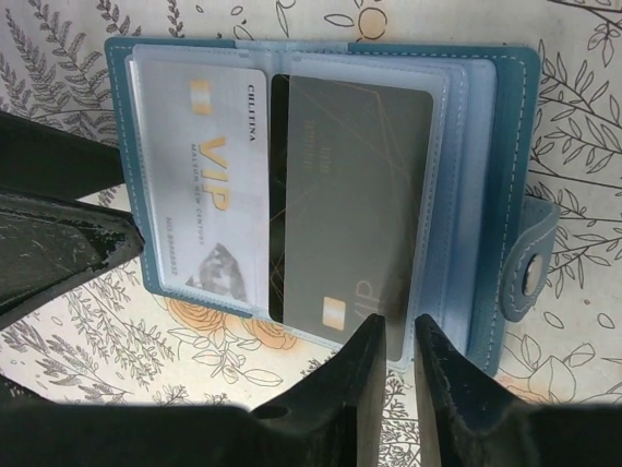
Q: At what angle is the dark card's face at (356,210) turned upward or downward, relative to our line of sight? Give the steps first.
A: Normal (right, down, forward): x=-0.55, y=0.26, z=-0.79
Result: down by 14°
